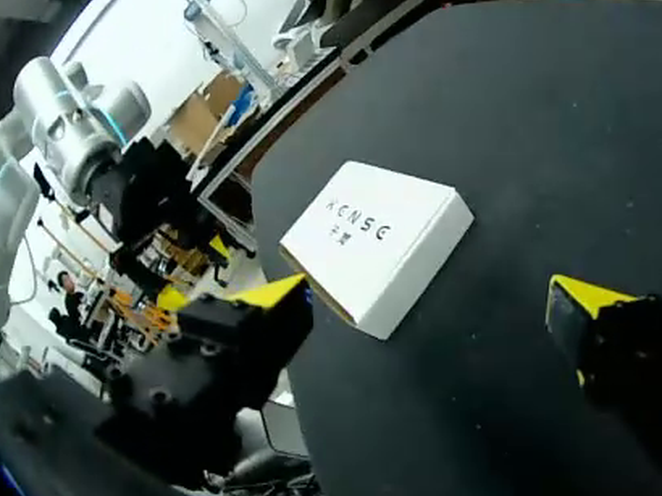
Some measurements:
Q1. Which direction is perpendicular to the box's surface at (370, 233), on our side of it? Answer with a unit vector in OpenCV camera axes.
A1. x=-0.66, y=-0.51, z=-0.56

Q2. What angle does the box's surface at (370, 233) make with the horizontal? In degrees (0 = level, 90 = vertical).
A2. 2°

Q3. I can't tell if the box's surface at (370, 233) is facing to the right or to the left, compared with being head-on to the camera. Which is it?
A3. left

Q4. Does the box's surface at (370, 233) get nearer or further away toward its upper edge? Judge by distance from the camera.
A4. further away

